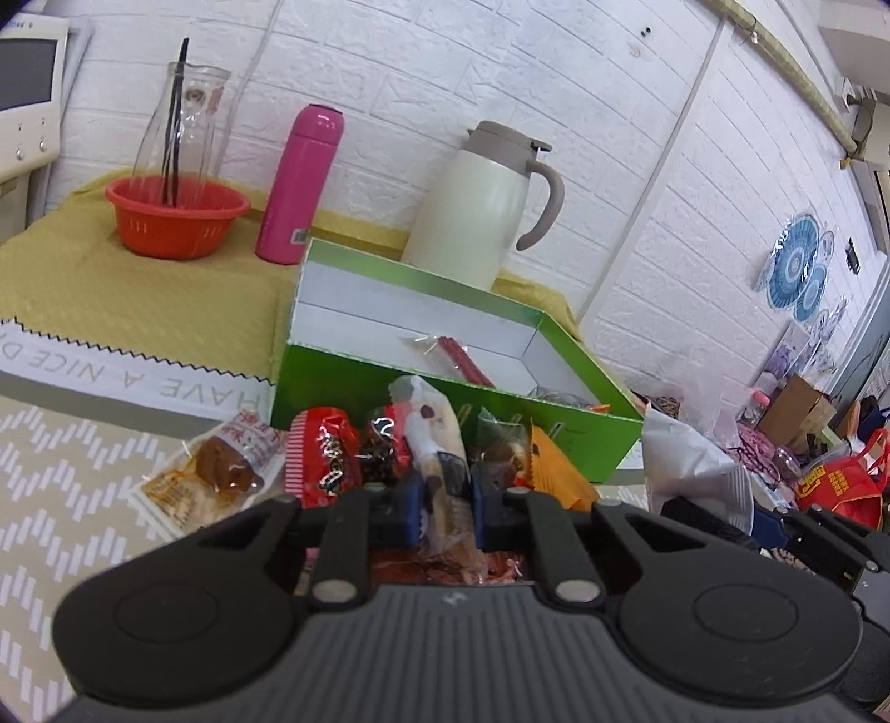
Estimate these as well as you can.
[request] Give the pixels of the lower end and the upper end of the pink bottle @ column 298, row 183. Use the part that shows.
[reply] column 276, row 263 and column 325, row 106
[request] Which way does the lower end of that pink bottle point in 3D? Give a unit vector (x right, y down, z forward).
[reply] x=-0.35, y=0.86, z=0.38
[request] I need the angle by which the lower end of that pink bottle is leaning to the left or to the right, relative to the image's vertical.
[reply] 17° to the left
